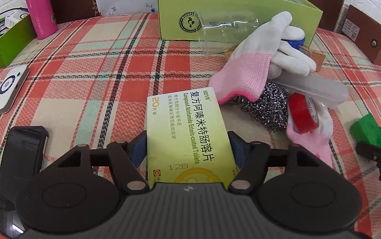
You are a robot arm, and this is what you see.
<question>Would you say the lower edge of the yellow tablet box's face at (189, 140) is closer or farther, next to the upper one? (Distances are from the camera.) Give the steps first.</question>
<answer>Normal (right, down, forward): [-0.03, -0.53, -0.85]
Result: closer</answer>
